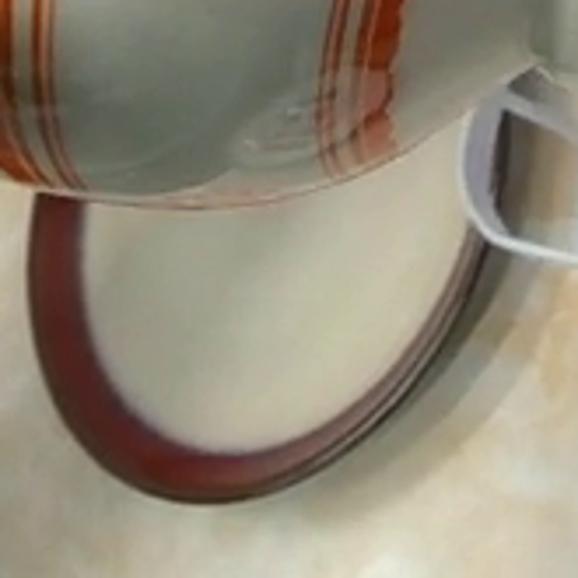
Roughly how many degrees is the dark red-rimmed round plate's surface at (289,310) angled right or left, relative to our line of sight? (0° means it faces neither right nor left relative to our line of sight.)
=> 41 degrees left.
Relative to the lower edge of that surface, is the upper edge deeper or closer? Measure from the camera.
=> Deeper.
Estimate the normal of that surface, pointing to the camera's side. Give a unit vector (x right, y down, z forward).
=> (-0.65, -0.22, -0.73)
